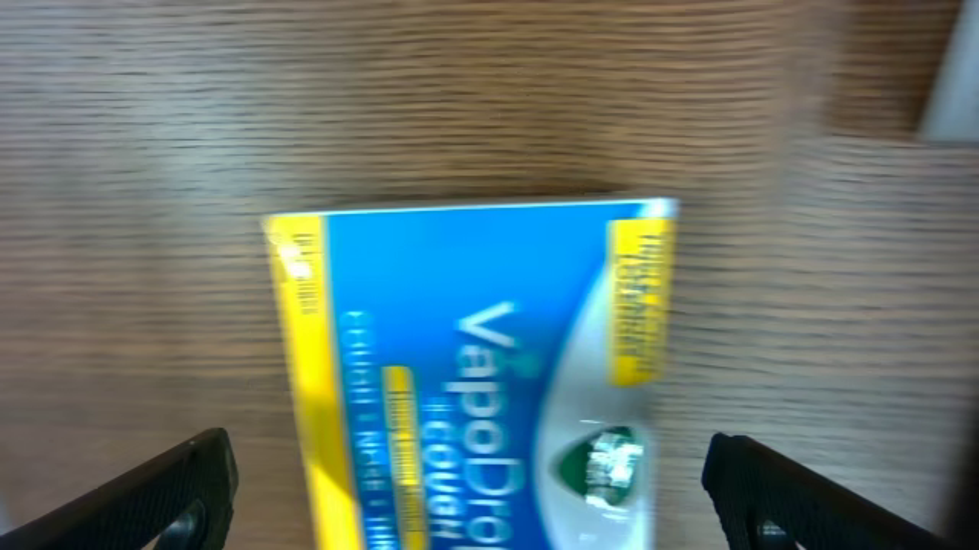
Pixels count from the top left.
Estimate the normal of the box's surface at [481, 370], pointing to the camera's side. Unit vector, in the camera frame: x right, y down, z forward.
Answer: (-0.06, 0.23, -0.97)
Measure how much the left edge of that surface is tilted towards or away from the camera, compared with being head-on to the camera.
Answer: away by 4 degrees
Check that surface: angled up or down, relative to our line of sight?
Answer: down
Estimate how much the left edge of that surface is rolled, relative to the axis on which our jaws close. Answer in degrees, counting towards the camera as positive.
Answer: -3
